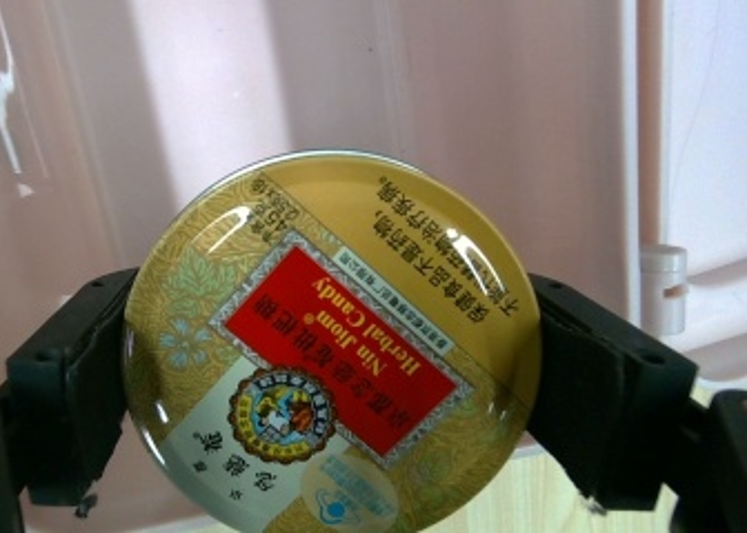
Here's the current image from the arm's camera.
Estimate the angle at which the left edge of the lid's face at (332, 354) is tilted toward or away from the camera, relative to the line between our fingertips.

2° away

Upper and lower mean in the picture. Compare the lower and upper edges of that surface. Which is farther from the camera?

lower

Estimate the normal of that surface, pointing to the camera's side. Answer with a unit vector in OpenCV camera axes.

(0.16, 0.17, -0.97)

